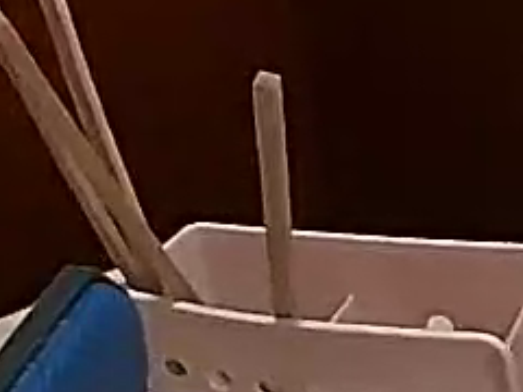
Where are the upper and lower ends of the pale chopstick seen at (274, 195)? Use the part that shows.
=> (267, 70) and (285, 319)
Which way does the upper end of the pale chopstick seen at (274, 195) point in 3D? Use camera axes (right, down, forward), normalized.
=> (-0.05, -0.70, -0.72)
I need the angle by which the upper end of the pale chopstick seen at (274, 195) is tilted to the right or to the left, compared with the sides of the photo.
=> 4 deg to the left
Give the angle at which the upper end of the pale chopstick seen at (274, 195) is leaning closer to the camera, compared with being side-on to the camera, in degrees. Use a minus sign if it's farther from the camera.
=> 46
